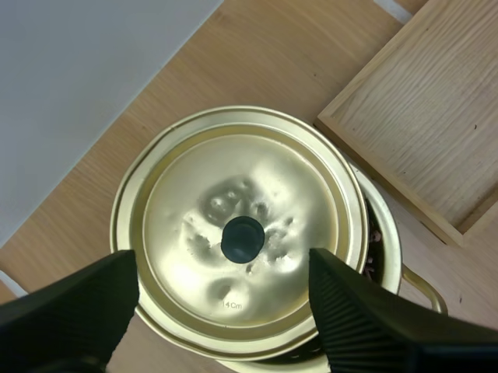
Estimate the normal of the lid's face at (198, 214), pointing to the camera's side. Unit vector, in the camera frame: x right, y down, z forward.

x=-0.03, y=0.04, z=-1.00

